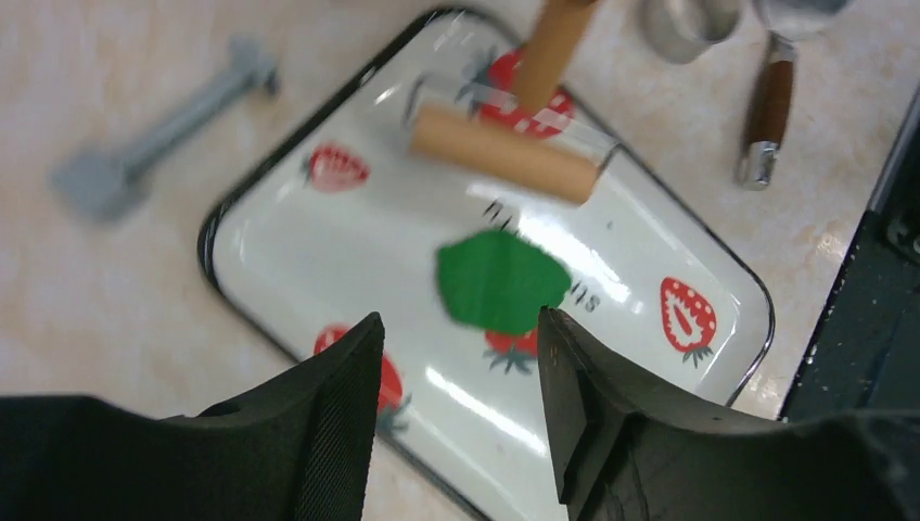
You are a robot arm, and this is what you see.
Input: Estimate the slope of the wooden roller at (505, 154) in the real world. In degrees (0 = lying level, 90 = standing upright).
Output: 0 degrees.
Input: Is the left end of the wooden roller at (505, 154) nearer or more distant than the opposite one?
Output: Nearer.
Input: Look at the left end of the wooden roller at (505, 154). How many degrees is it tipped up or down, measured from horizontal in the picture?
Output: 20 degrees up.
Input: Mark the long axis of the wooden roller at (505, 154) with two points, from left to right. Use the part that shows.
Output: (415, 122) and (594, 186)
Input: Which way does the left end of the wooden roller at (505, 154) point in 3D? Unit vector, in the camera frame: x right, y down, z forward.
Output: [-0.94, -0.30, -0.14]
